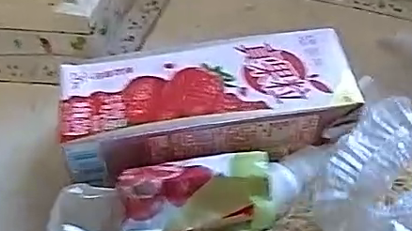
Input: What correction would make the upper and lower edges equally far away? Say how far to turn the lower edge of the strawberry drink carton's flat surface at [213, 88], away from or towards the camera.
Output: turn it 40° away from the camera
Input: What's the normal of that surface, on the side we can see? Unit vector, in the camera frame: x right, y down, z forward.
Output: (-0.04, -0.60, -0.80)
